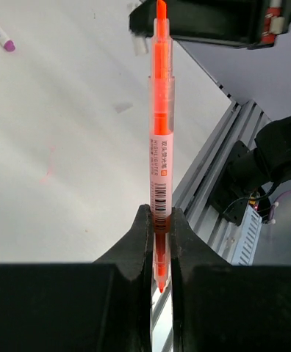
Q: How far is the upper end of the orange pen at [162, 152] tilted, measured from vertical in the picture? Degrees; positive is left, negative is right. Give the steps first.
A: Ends: upper [164, 0]; lower [160, 291]
Result: -1
